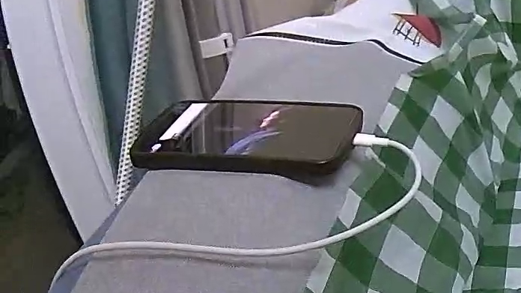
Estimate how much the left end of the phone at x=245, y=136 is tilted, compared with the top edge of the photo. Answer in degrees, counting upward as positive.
2
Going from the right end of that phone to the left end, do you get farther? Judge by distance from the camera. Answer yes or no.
Yes
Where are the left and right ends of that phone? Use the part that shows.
x=131, y=135 and x=360, y=142
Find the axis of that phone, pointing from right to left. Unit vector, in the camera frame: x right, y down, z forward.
x=-0.93, y=-0.07, z=0.36
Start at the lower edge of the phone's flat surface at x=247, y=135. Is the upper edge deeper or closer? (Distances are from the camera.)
Deeper
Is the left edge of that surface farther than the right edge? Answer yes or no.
Yes
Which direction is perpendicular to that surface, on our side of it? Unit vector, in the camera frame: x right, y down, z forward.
x=-0.14, y=-0.85, z=-0.51
